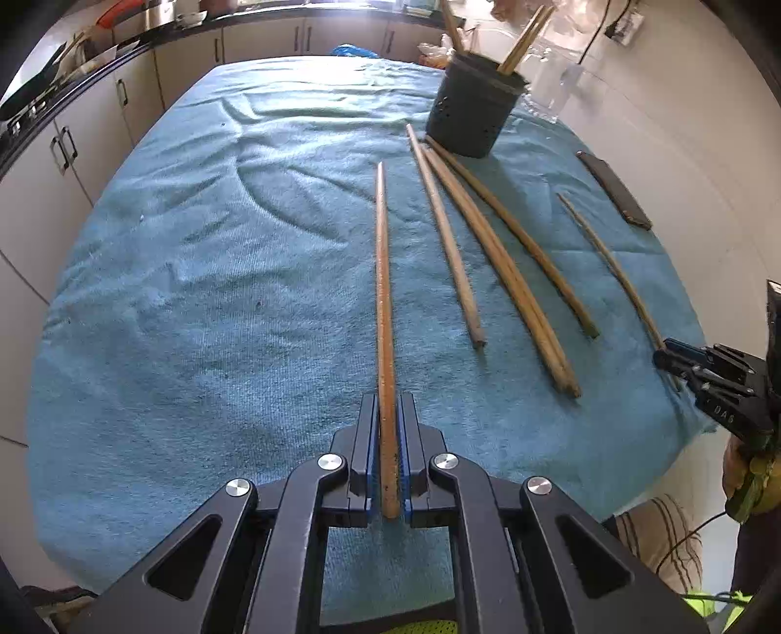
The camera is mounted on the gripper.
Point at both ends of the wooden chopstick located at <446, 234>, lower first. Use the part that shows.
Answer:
<478, 348> and <406, 124>
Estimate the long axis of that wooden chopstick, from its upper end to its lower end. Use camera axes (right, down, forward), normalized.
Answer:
[0.12, 0.88, -0.46]
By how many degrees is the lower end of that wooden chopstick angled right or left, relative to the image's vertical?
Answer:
18 deg right.
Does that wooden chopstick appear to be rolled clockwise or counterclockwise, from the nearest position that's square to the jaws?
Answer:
Counterclockwise.
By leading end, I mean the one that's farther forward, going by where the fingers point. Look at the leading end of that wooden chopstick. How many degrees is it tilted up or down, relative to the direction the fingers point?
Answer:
48 deg up.
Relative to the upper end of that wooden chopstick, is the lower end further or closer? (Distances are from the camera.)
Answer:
Closer.
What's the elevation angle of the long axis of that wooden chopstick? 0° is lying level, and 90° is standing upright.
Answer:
0 deg.
